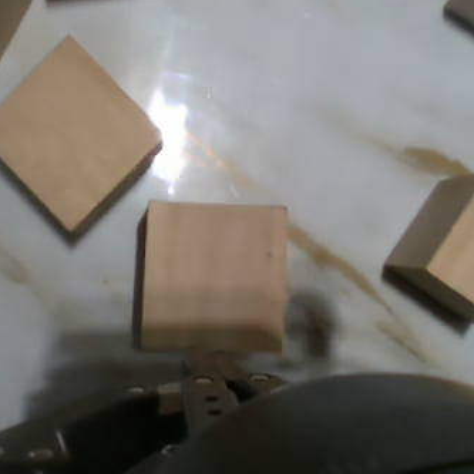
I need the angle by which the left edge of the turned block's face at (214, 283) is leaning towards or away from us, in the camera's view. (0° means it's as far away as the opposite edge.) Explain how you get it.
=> Normal (right, down, forward): x=0.16, y=-0.02, z=-0.99
Result: 7° towards
